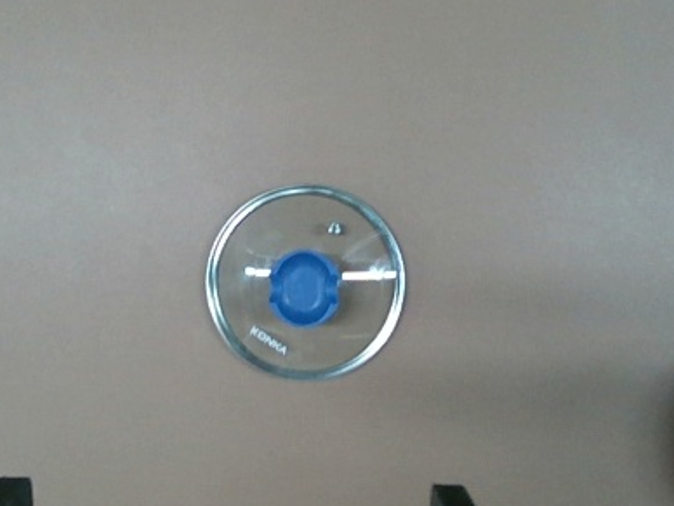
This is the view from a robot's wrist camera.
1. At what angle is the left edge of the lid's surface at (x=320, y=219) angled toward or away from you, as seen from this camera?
1 deg toward
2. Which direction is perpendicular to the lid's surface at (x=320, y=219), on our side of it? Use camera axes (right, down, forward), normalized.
(0.04, 0.02, -1.00)
